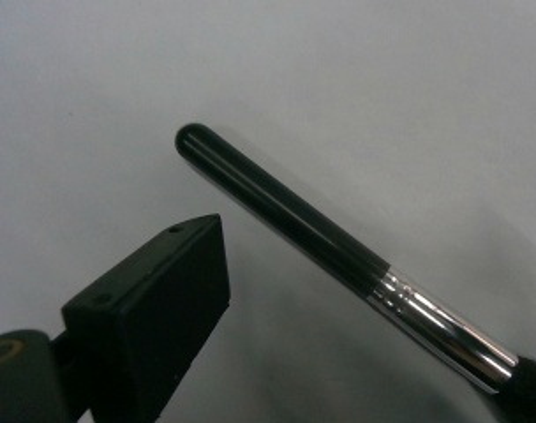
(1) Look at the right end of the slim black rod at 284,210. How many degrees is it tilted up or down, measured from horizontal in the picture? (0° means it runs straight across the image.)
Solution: 37° down
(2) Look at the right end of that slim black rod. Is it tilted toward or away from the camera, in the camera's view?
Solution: toward
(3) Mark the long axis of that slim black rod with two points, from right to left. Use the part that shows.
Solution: 379,282 and 179,131
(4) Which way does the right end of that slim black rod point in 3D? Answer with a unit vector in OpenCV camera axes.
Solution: x=0.77, y=0.60, z=-0.23
